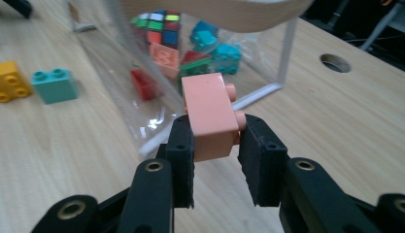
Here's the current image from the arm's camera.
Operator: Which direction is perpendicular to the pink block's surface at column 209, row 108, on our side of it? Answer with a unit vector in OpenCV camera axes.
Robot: x=0.00, y=-0.48, z=-0.88
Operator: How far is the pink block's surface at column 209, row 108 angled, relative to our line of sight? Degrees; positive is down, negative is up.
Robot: -31
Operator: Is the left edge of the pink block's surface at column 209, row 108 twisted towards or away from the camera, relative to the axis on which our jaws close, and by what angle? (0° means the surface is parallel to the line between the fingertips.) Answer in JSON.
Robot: {"direction": "away", "degrees": 1}
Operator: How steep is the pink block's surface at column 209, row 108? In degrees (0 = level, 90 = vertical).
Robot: 13 deg
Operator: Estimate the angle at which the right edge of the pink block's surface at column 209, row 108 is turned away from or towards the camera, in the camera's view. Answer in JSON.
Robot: {"direction": "away", "degrees": 2}
